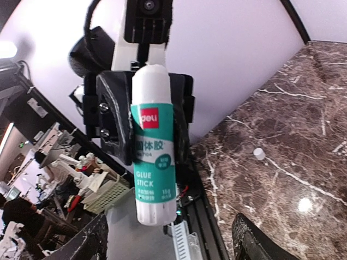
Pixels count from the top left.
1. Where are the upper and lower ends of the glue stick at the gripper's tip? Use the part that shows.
(152,65) and (158,225)
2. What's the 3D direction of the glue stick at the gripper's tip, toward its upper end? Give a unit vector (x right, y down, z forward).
[-0.03, -1.00, -0.04]
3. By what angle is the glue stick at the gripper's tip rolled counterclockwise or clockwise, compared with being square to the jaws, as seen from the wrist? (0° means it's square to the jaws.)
1° counterclockwise
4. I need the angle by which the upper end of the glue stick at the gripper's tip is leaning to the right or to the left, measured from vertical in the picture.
2° to the left
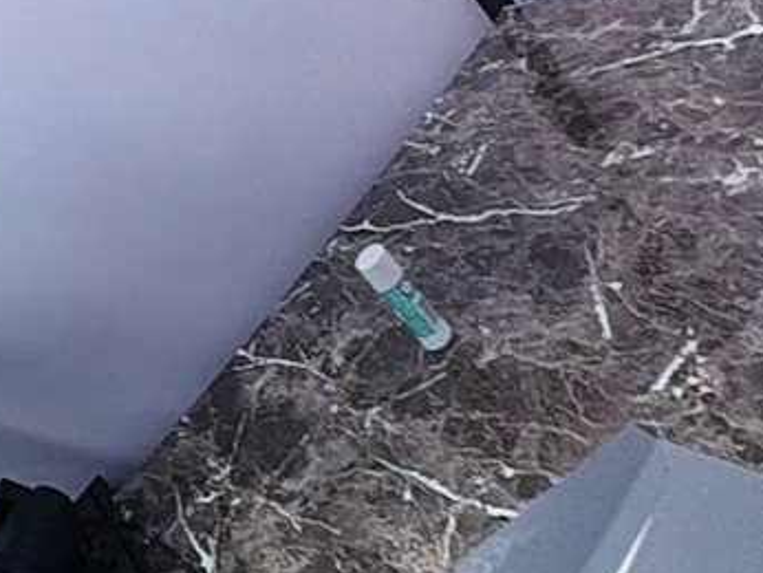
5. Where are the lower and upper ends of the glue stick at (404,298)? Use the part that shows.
(444,348) and (362,250)
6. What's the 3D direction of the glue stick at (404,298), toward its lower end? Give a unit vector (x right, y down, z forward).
[0.57, 0.64, 0.51]
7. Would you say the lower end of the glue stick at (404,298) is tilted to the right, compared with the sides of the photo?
Yes
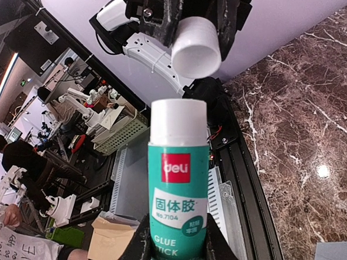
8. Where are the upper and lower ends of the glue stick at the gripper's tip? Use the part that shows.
(179,99) and (175,259)
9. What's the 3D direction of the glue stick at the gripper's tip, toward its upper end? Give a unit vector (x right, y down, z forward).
[0.03, -1.00, 0.04]
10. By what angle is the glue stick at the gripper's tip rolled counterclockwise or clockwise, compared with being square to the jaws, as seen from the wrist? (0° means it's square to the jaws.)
2° clockwise
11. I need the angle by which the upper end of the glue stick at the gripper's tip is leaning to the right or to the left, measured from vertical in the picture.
2° to the right
